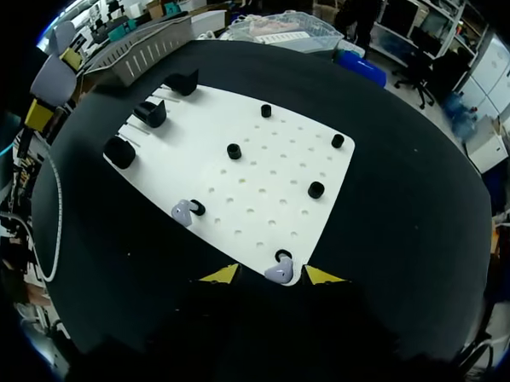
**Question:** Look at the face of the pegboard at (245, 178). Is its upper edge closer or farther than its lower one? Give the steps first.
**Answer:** Normal (right, down, forward): [-0.08, -0.35, -0.93]
Result: farther

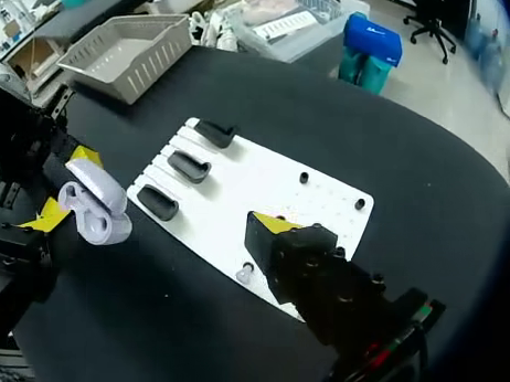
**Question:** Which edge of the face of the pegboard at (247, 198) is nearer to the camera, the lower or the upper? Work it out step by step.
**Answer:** Normal (right, down, forward): [-0.05, -0.38, -0.92]
Result: lower

